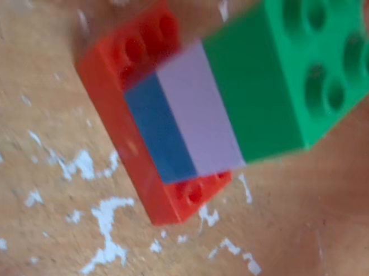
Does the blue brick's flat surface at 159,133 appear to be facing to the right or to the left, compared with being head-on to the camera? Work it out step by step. Normal (right, down, forward): (-0.64, 0.40, -0.65)
Result: left
